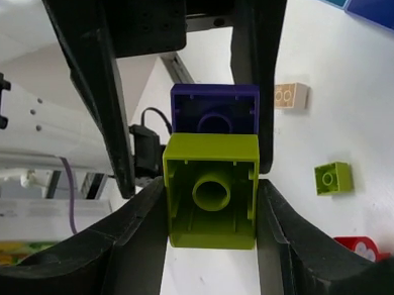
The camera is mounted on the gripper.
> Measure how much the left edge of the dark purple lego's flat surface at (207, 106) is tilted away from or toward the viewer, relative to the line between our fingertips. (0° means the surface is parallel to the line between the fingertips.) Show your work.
Normal (right, down, forward): (-0.11, 0.48, -0.87)
Line between the fingertips: (1.00, 0.00, -0.09)
Result: 2° away from the viewer
